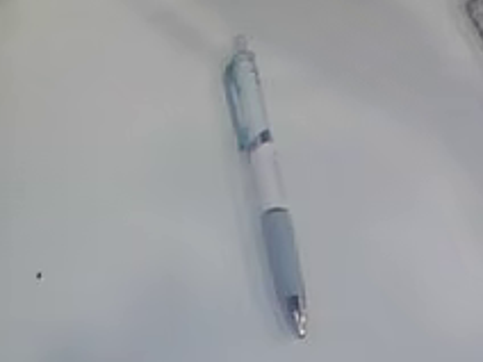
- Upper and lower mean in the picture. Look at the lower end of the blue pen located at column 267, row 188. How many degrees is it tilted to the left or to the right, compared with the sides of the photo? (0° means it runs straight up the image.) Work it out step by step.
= Ends: lower column 302, row 338; upper column 232, row 38
Result: 13° to the right
